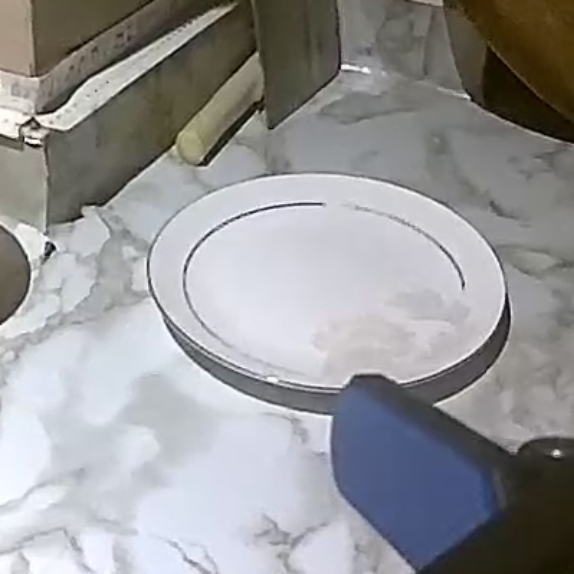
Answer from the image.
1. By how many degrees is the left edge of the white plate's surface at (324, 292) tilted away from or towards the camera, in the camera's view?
Towards by 7 degrees
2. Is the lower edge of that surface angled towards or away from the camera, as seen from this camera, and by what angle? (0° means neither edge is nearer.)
Towards by 52 degrees
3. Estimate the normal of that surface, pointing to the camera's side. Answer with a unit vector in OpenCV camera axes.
(0.06, -0.79, -0.61)
